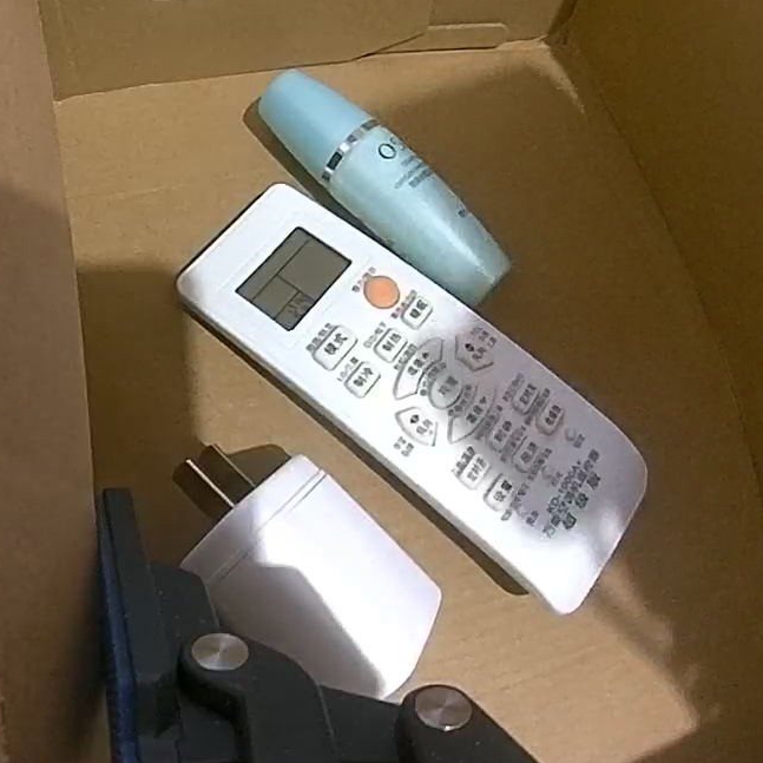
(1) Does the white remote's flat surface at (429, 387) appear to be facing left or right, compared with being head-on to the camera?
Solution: right
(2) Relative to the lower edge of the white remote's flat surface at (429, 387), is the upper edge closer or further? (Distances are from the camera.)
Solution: further
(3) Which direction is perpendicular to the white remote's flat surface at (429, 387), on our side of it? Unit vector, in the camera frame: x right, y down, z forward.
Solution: x=0.17, y=-0.41, z=-0.90
